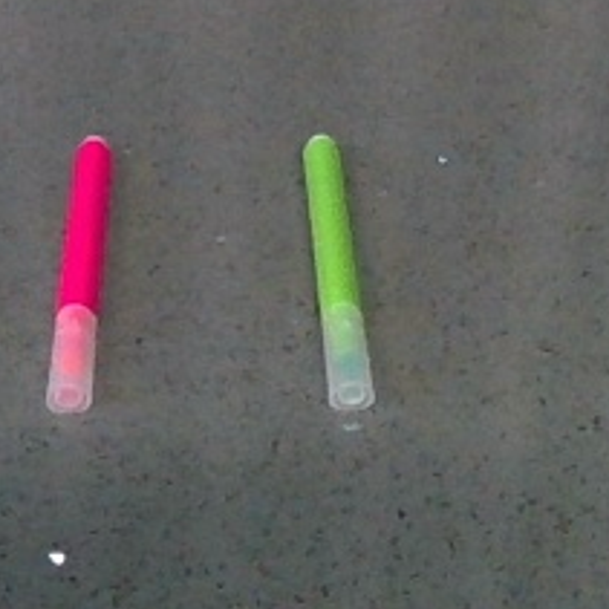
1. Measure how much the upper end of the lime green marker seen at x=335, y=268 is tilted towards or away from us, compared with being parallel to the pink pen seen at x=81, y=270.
away by 1 degree
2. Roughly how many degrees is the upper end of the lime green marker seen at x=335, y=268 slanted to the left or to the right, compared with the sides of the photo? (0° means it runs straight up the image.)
left by 7 degrees
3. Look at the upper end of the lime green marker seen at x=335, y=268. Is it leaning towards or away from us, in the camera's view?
away
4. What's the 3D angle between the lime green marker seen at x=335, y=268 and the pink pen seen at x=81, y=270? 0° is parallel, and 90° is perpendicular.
1 degree
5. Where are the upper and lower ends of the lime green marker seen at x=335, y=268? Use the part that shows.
x=319, y=136 and x=352, y=409
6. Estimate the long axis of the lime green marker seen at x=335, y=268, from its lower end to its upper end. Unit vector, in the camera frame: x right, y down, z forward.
x=-0.06, y=-0.74, z=0.67
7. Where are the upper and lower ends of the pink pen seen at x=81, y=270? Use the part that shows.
x=95, y=137 and x=67, y=412
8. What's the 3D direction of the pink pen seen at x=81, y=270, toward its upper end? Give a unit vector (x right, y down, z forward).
x=-0.08, y=-0.75, z=0.66
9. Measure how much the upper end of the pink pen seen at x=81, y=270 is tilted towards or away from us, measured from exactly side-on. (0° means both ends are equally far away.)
away by 44 degrees
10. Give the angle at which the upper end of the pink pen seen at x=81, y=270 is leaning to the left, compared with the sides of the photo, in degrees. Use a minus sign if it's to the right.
-6
